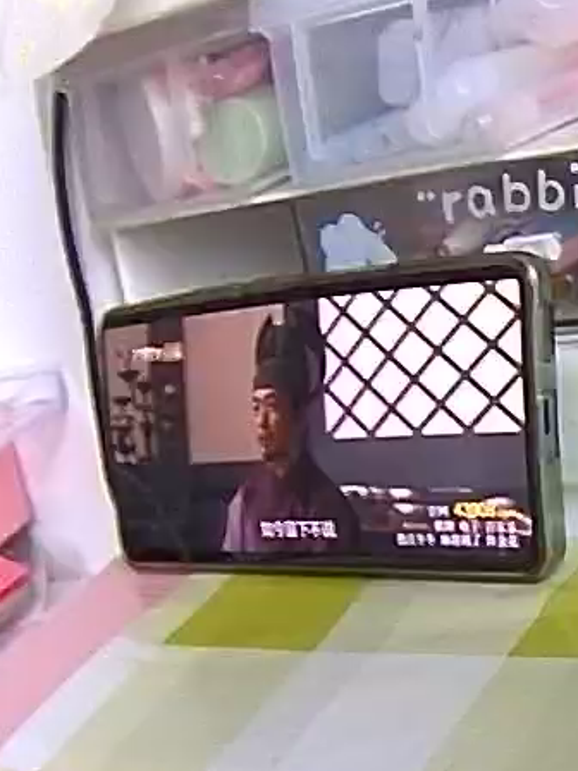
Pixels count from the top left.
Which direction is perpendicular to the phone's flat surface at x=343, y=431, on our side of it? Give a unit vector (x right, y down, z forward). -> (-0.67, 0.12, -0.73)
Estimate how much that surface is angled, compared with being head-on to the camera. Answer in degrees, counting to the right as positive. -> -40
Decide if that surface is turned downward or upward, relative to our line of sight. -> downward
